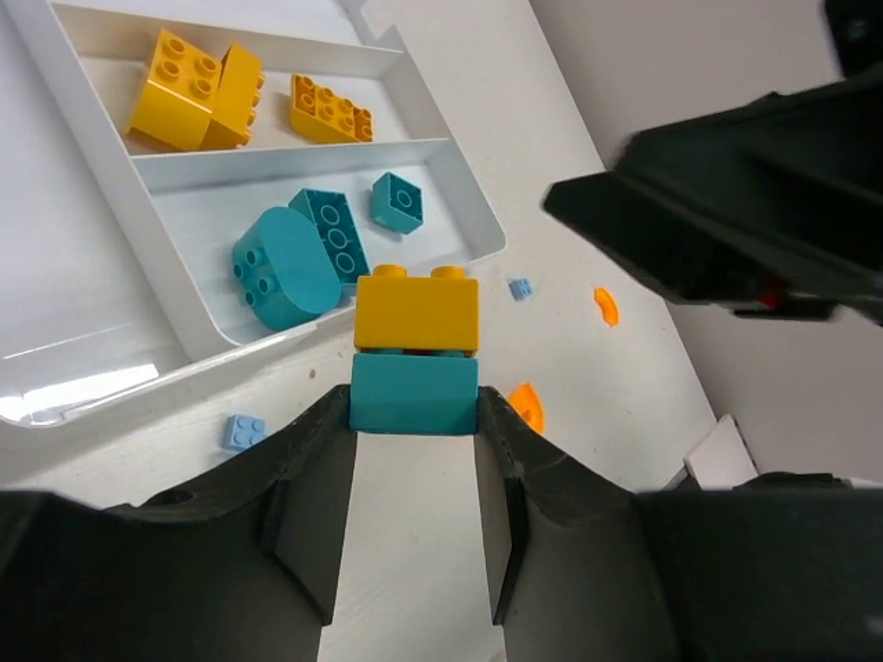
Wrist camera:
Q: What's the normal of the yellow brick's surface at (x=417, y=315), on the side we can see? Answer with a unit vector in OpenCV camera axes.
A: x=0.03, y=-0.22, z=-0.97
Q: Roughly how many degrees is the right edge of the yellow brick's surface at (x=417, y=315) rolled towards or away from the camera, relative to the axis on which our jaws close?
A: 2 deg away from the camera.
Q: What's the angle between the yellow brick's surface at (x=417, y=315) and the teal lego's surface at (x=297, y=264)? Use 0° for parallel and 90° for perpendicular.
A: 43 deg.
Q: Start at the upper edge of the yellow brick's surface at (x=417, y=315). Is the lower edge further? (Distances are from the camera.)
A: No.
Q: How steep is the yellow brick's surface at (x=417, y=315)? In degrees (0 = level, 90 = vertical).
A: 43 deg.
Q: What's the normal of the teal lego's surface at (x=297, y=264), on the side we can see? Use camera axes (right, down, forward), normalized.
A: x=0.68, y=-0.35, z=-0.65
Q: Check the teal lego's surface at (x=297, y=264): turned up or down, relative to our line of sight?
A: Up.
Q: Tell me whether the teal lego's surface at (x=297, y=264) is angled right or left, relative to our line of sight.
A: Right.
